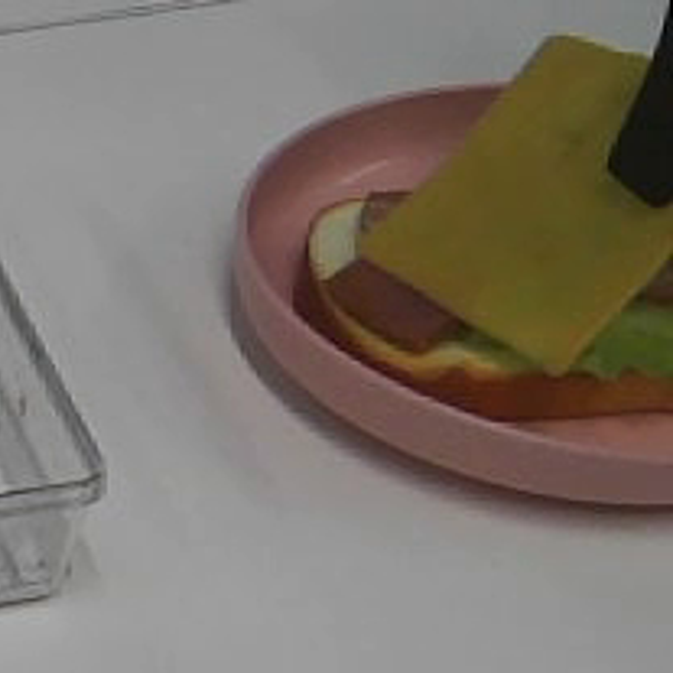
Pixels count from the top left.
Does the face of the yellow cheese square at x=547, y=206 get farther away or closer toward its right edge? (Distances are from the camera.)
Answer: closer
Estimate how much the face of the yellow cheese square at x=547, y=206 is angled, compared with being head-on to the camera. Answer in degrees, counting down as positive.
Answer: -8
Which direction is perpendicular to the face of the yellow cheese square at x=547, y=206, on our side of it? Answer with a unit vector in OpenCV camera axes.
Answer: [-0.37, -0.08, -0.92]
